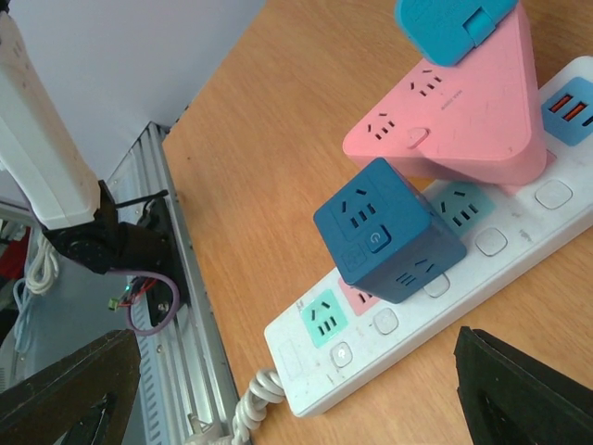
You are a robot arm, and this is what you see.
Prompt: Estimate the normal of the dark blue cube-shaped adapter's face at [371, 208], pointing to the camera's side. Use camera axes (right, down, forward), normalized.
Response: (-0.63, -0.33, -0.70)

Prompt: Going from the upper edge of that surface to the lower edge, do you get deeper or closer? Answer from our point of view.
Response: Closer.

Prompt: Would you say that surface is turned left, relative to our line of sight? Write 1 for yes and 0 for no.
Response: 1

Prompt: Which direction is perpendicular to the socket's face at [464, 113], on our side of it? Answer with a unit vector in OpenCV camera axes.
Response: (-0.67, -0.37, -0.65)

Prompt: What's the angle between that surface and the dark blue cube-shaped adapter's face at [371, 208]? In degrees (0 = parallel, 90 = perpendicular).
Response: 5°.

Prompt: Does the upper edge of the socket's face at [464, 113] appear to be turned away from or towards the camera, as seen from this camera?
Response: Away from the camera.

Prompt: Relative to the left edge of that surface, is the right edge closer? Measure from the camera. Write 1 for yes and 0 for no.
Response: 1

